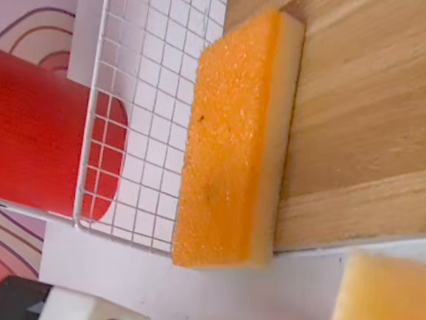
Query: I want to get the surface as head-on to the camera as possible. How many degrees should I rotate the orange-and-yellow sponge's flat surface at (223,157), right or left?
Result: Turn it right by 58°
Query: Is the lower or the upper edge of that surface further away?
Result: The upper edge
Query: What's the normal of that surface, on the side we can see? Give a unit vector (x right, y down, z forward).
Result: x=-0.82, y=-0.28, z=-0.50
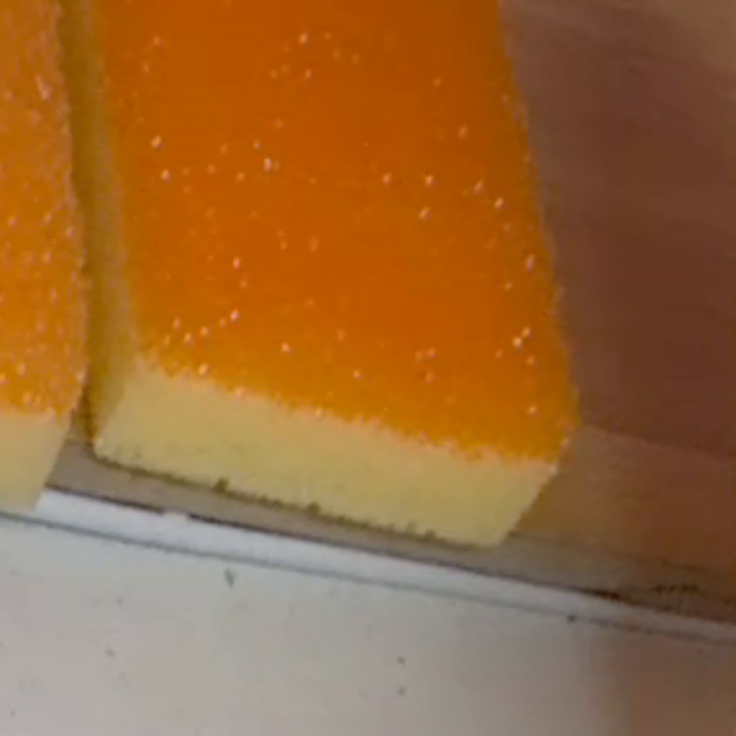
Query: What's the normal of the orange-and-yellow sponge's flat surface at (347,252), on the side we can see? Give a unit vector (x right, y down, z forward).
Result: x=0.54, y=-0.62, z=-0.57
